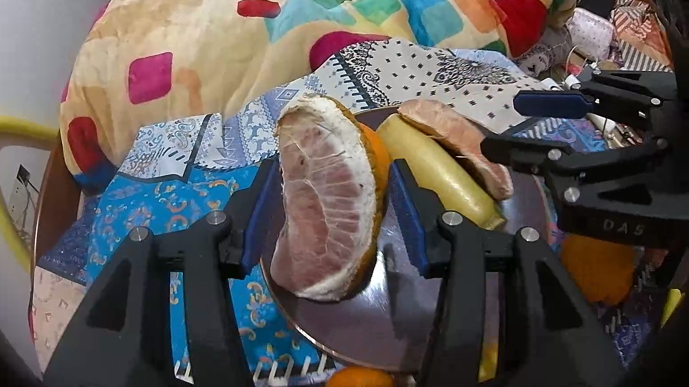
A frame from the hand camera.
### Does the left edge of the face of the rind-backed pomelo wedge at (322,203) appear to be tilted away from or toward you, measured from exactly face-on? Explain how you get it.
Normal (right, down, forward): [-0.29, 0.23, -0.93]
Result: Away.

